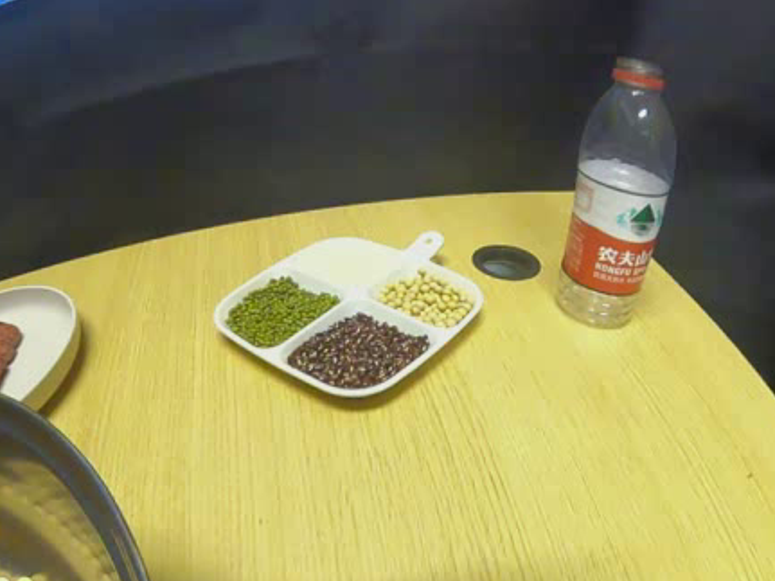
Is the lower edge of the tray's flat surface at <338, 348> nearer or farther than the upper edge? Nearer.
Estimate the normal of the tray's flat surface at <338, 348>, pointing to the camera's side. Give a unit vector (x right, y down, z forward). [-0.06, -0.81, -0.58]
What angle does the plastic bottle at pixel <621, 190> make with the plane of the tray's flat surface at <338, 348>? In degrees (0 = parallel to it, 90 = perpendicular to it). 79°.
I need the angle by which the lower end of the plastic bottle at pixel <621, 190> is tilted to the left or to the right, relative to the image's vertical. To the left by 11°.
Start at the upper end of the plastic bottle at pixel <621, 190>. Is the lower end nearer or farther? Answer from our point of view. Farther.
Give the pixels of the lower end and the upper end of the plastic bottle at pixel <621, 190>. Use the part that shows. <586, 323> and <639, 59>
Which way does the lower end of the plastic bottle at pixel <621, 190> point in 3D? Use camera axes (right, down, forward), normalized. [-0.06, 0.89, 0.46]
